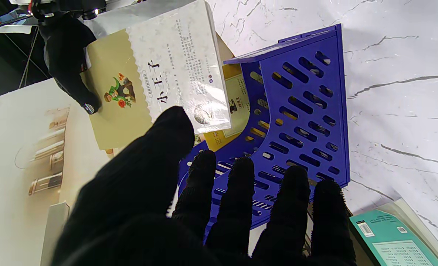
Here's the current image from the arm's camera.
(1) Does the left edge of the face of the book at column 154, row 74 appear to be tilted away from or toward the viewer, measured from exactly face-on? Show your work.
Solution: Normal (right, down, forward): x=-0.29, y=0.26, z=-0.92
Result: Away from the viewer.
